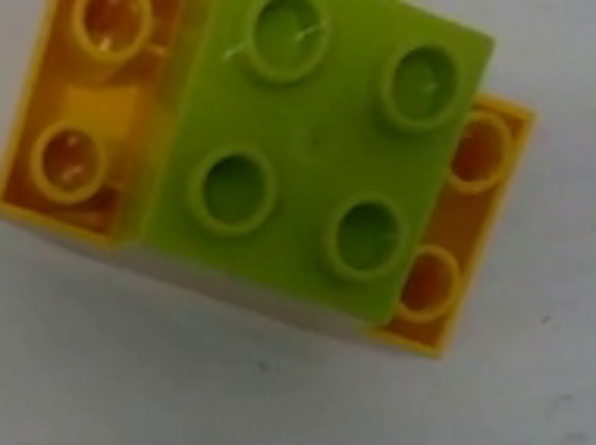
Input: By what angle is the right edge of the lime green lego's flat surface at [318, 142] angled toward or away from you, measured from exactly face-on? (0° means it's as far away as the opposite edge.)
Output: 17° away from me.
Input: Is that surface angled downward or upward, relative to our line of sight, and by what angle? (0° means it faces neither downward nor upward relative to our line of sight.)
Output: 4° upward.
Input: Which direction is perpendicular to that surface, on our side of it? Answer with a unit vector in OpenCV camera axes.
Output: (0.28, -0.01, -0.96)
